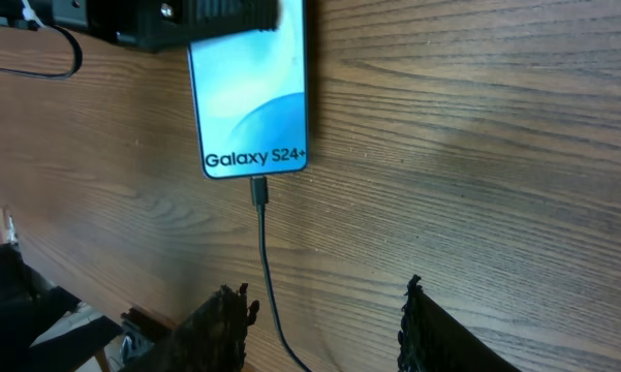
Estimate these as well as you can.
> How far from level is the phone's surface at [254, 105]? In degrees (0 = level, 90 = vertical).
38°
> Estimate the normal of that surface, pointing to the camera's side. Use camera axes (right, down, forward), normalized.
(0.11, 0.27, -0.96)
